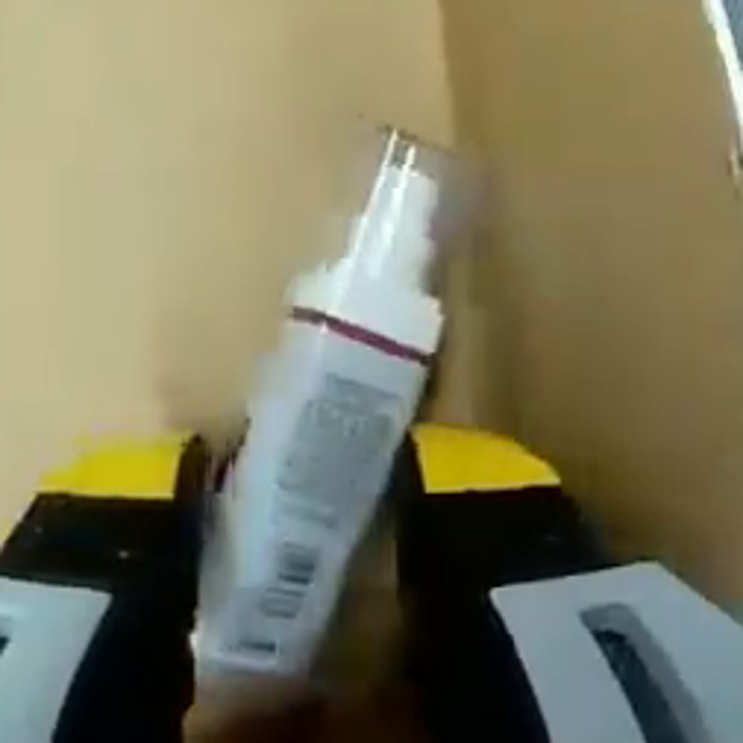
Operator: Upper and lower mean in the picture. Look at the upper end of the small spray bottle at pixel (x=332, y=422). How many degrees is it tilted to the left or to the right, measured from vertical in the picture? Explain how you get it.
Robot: Ends: upper (x=423, y=139); lower (x=226, y=693)
Result: to the right by 20°
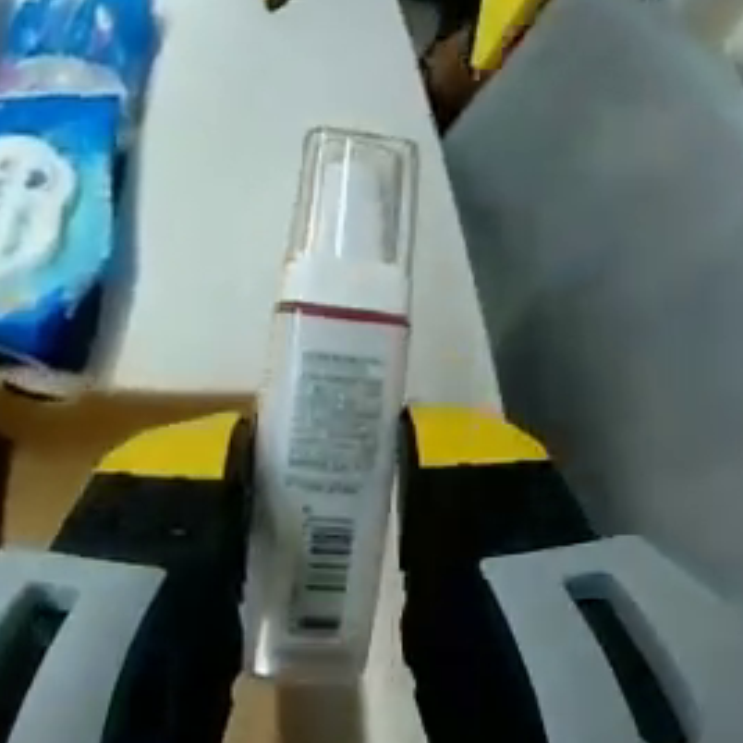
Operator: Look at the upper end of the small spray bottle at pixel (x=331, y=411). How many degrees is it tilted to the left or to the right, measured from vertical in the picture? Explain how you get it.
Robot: Ends: upper (x=358, y=132); lower (x=299, y=683)
Result: to the right by 6°
